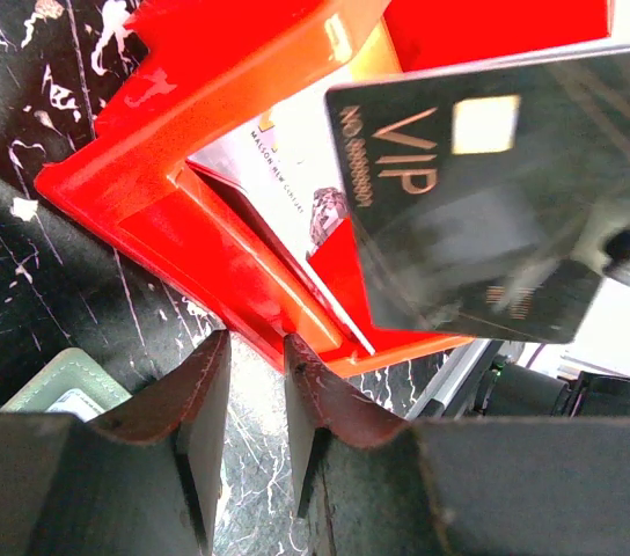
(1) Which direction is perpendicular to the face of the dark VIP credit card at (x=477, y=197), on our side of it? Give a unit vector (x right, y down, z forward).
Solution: [-0.25, 0.77, -0.59]
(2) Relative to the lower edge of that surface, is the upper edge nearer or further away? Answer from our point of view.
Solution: nearer
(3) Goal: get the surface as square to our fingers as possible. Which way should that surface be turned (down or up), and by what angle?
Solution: turn it 5 deg up
